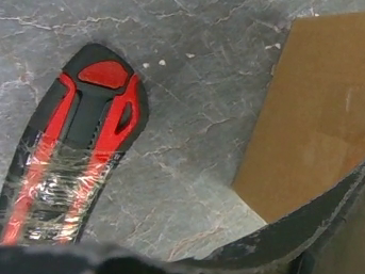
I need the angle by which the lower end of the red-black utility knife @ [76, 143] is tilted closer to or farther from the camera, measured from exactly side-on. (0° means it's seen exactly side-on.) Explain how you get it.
Ends: lower [25, 246]; upper [120, 51]
Axis, upper to lower (right, down, forward): (-0.34, 0.94, 0.07)
Result: 8° farther
